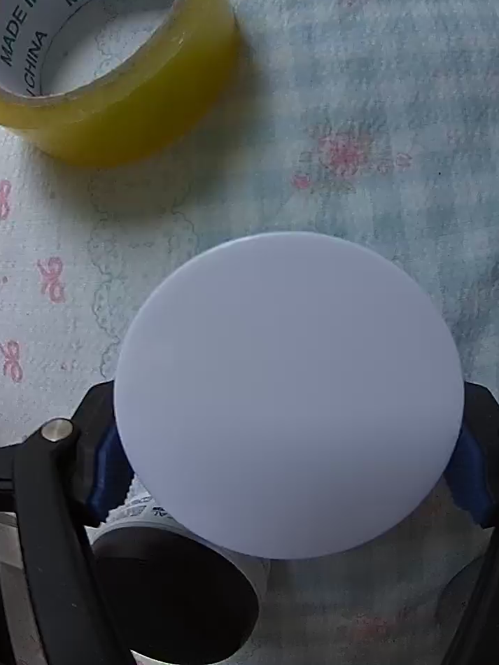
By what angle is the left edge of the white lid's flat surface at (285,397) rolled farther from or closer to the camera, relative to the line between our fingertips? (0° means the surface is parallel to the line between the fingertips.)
farther from the camera by 2°
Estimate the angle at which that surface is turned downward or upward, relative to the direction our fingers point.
upward by 27°
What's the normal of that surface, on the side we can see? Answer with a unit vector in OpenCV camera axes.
(-0.11, 0.02, -0.99)
